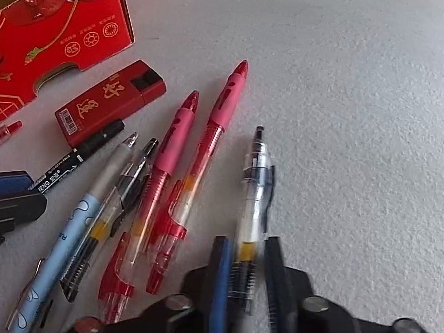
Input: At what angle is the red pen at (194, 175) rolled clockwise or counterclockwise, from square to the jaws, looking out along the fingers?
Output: clockwise by 23 degrees
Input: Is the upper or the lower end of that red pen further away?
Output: upper
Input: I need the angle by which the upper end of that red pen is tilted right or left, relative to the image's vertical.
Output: right by 24 degrees
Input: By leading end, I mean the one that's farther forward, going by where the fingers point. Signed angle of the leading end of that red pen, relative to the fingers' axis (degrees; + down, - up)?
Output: -47
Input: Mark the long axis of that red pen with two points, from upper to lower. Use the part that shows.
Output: (247, 61) and (146, 291)
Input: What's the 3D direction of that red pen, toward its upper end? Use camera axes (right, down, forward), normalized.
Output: (0.34, -0.83, 0.44)
